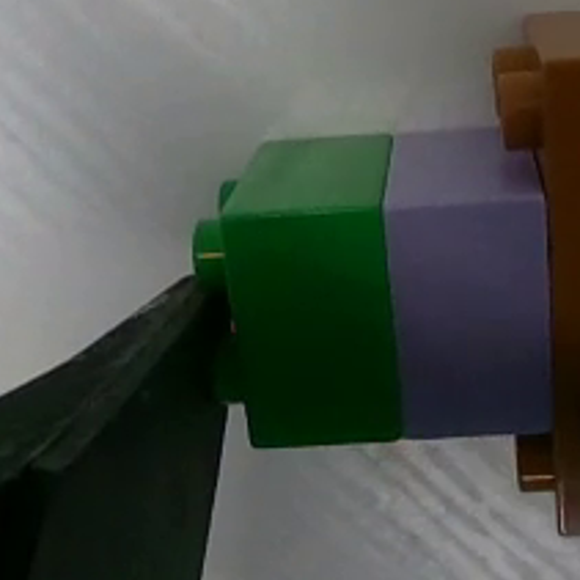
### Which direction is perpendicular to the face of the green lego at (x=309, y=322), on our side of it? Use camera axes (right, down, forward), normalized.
(-0.17, 0.36, -0.92)

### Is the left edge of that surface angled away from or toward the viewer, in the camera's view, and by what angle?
Away from the viewer by 9°.

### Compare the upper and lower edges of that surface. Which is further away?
The lower edge.

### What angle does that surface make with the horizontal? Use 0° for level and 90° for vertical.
4°.

